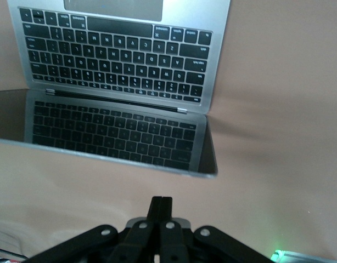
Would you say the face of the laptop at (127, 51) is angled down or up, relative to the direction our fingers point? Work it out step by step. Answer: Normal (right, down, forward): [-0.16, 0.44, -0.88]
Fingers: [0.03, -0.11, 0.99]
Result: Down
